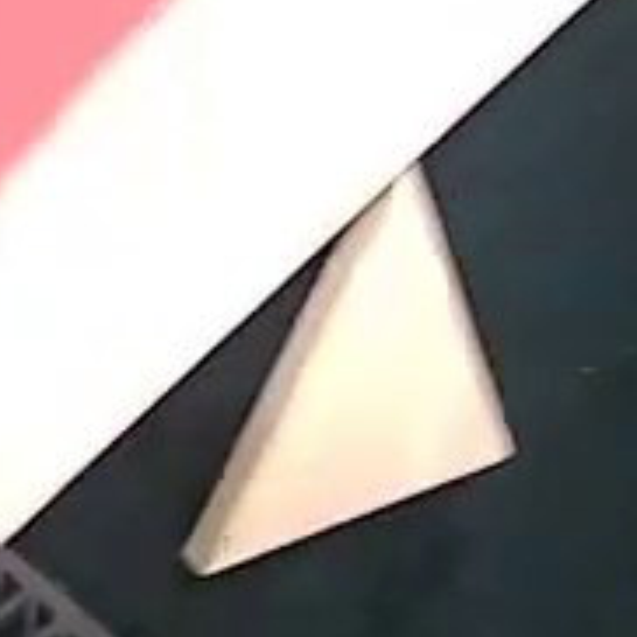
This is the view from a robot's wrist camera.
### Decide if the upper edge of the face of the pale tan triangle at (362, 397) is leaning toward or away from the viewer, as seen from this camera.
Toward.

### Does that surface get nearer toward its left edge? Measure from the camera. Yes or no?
Yes.

